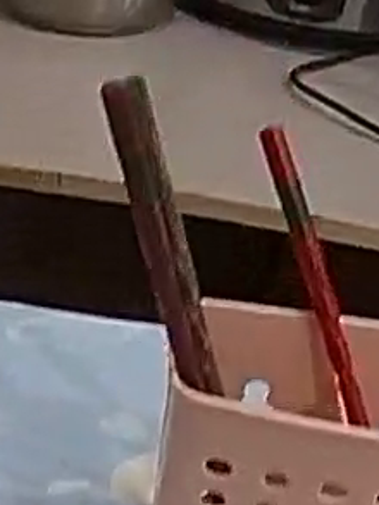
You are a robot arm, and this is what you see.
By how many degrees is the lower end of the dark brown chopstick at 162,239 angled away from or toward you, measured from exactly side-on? away by 31°
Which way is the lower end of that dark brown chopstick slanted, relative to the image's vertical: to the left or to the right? right
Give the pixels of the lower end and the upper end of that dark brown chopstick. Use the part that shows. 202,399 and 122,79
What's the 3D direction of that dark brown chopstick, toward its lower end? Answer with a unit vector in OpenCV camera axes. (0.19, 0.83, 0.52)
